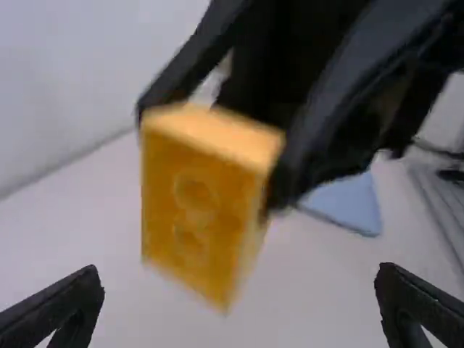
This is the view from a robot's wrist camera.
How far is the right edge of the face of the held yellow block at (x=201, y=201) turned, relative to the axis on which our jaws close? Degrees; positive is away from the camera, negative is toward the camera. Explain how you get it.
Normal (right, down, forward): x=-0.42, y=0.25, z=-0.87
Line between the fingertips: x=1.00, y=-0.01, z=-0.03
Result: -24

